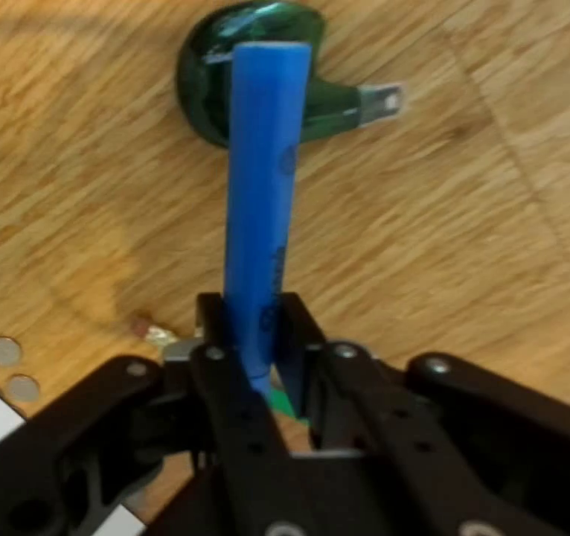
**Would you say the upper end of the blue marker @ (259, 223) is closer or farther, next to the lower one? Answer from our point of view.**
closer

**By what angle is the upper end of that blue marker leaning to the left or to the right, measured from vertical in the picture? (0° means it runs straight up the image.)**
right by 4°

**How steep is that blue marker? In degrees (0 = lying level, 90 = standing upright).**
1°

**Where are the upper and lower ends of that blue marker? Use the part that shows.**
(271, 41) and (247, 393)

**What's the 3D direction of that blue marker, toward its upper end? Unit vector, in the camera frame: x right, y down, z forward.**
[0.08, -0.89, -0.44]

